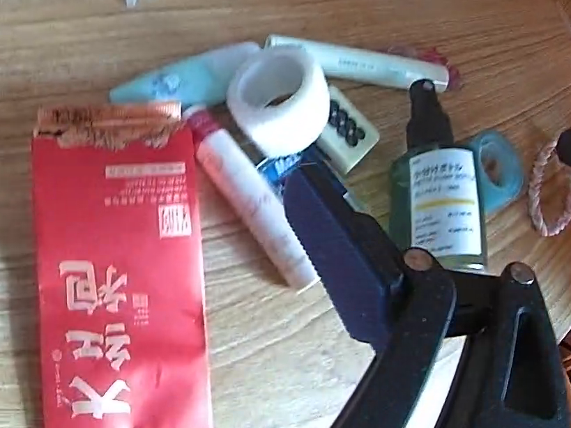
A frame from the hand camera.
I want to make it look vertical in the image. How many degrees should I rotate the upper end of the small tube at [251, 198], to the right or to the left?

Turn it to the right by 34°

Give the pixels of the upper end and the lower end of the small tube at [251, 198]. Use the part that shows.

[189, 109] and [310, 286]

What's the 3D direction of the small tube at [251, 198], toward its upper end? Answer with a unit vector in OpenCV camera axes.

[-0.58, -0.81, 0.02]

